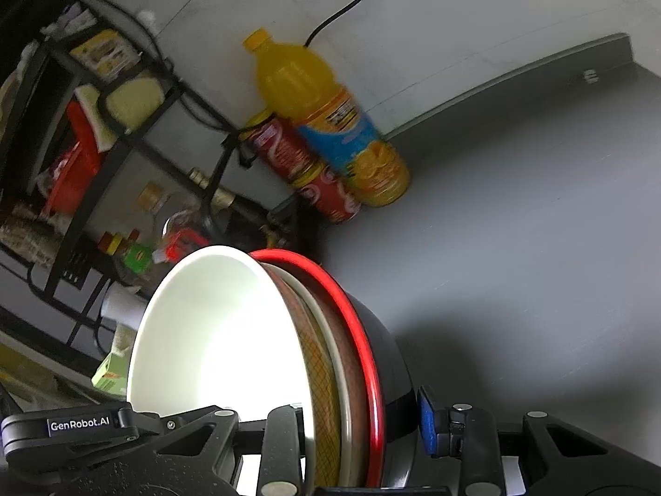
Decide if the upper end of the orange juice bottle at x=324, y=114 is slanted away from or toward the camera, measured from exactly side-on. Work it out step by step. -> Ends: upper x=252, y=33; lower x=393, y=201
Axis, lower to upper (right, down, forward): x=-0.62, y=-0.60, z=-0.50
Result: toward
